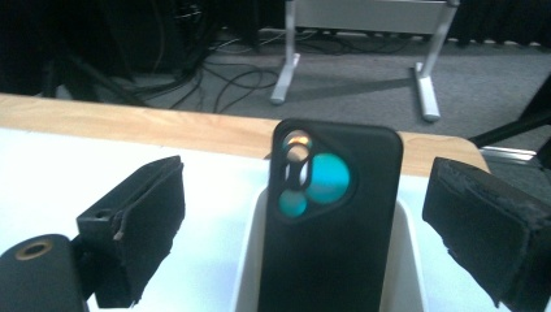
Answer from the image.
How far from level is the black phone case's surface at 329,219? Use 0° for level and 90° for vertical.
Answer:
49 deg
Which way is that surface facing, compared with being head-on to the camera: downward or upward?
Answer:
Down
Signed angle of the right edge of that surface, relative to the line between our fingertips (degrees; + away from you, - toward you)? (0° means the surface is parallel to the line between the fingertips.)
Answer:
-12
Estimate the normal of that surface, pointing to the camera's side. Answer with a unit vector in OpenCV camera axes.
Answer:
[-0.20, 0.08, -0.98]
